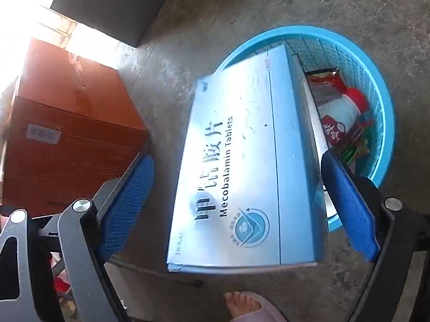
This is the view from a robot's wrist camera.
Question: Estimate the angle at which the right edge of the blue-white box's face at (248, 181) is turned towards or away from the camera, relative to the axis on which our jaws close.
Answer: Towards the camera by 25 degrees.

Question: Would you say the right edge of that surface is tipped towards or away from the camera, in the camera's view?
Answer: Towards the camera.

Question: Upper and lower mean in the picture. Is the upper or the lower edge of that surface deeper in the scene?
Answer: The upper edge.

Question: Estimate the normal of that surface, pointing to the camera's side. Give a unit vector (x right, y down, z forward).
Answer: (-0.47, -0.41, -0.78)

